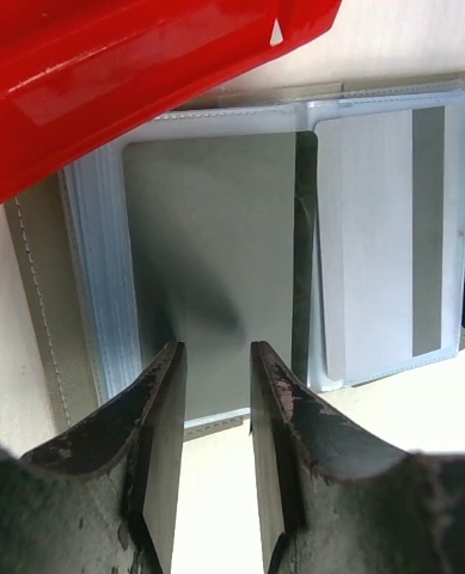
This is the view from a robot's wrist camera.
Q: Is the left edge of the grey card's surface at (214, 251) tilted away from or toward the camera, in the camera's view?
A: Toward
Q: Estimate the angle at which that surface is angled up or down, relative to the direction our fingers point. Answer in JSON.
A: {"direction": "up", "degrees": 32}
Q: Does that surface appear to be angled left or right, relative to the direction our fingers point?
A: Right
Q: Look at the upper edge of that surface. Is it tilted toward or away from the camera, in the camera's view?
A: Toward
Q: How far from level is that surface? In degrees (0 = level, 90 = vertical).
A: 2 degrees
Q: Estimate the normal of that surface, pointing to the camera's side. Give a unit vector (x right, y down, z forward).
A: (0.47, 0.28, -0.84)
